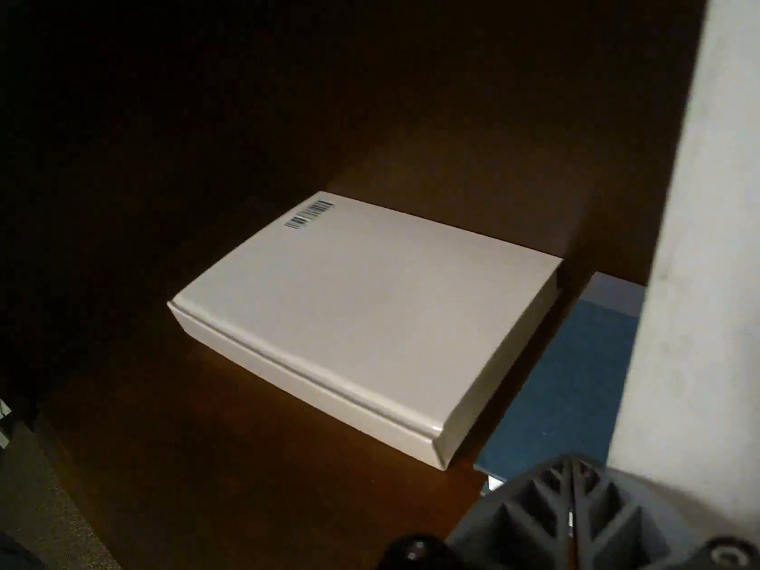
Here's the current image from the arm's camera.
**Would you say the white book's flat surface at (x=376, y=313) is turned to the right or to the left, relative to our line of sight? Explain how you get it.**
Normal (right, down, forward): [-0.25, -0.75, -0.61]
Result: Left.

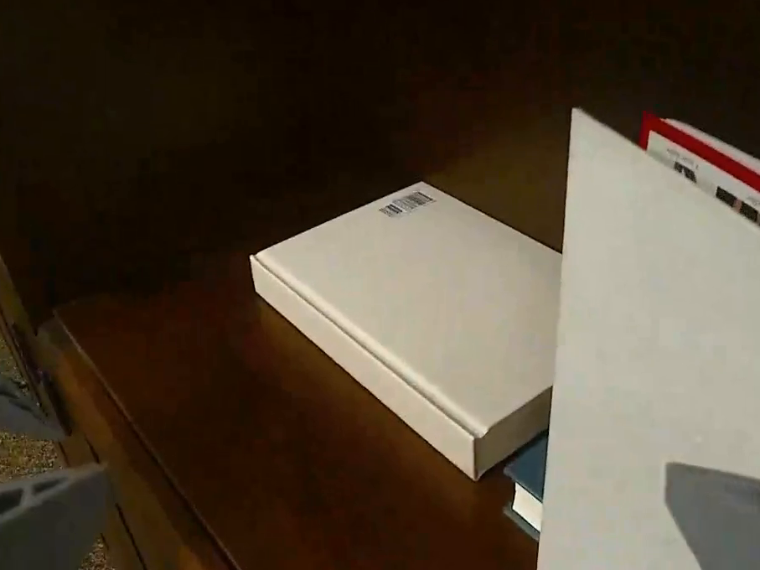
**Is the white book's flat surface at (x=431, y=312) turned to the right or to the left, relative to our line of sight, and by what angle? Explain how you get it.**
Normal (right, down, forward): [-0.09, -0.81, -0.58]
Result: 5° left.

